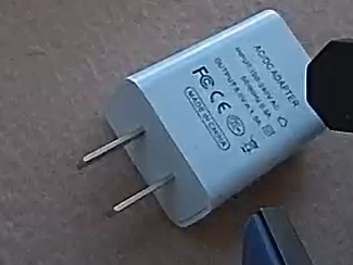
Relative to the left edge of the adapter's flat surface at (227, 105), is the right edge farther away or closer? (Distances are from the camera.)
farther away
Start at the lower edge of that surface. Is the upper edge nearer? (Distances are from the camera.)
no
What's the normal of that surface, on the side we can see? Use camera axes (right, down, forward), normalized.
x=0.37, y=-0.34, z=-0.87
